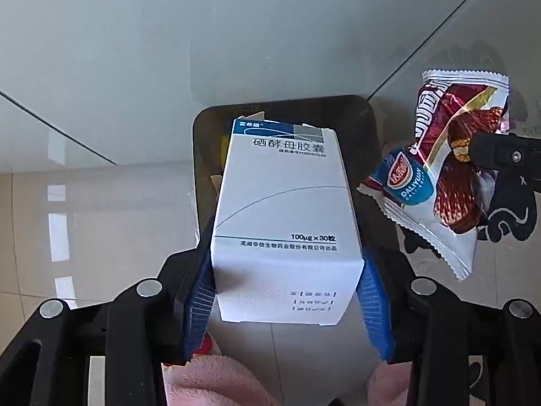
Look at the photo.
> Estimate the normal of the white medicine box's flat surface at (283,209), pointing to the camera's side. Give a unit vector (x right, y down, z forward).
(0.10, -0.67, -0.74)
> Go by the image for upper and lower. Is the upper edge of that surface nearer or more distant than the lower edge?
more distant
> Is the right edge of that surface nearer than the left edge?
no
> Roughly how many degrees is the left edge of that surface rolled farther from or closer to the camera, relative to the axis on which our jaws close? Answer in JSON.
{"direction": "closer", "degrees": 7}
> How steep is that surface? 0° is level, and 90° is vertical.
40°
